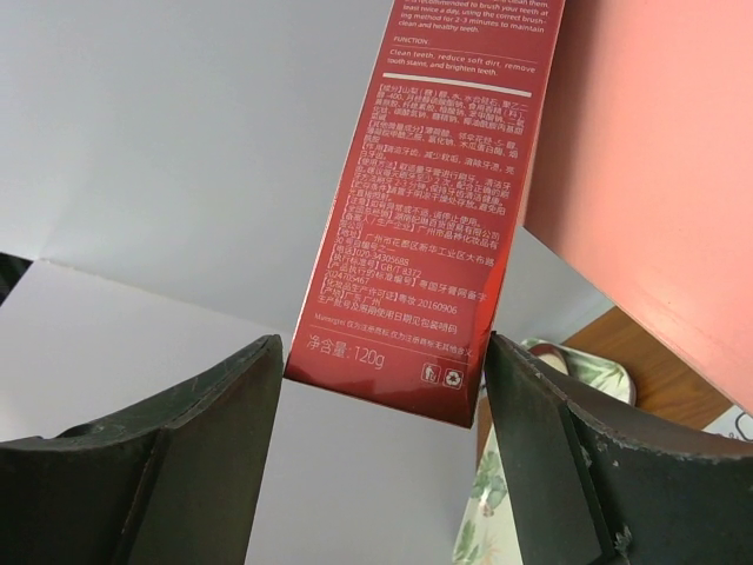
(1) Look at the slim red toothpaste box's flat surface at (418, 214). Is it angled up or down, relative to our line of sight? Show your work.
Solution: Normal (right, down, forward): [-0.18, -0.22, -0.96]
Result: Up.
